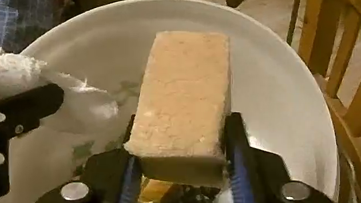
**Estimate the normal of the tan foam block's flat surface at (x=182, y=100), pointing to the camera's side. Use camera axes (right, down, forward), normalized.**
(-0.09, -0.57, -0.82)

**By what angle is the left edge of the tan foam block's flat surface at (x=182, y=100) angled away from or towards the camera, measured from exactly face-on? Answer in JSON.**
{"direction": "away", "degrees": 6}

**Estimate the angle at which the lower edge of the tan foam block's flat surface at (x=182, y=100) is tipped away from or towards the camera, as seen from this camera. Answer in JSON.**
{"direction": "towards", "degrees": 35}

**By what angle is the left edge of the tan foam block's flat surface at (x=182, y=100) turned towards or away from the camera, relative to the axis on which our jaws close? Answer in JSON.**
{"direction": "away", "degrees": 5}

